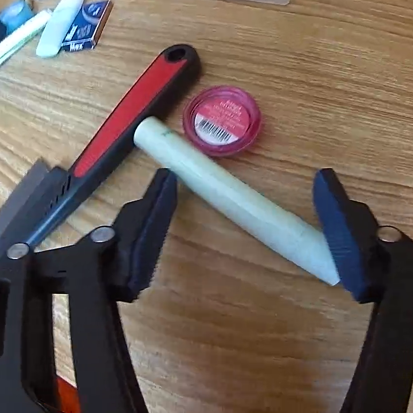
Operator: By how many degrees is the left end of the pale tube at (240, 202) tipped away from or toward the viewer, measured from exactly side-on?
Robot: 15 deg away
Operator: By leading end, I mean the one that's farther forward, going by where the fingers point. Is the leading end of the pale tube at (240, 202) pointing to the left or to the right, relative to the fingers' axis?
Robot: left
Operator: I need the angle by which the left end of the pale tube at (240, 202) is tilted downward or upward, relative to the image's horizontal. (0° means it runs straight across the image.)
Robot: 36 deg up
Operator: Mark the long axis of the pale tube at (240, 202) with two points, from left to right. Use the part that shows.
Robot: (140, 123) and (345, 272)
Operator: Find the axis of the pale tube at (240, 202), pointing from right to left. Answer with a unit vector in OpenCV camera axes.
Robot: (-0.75, -0.60, 0.29)
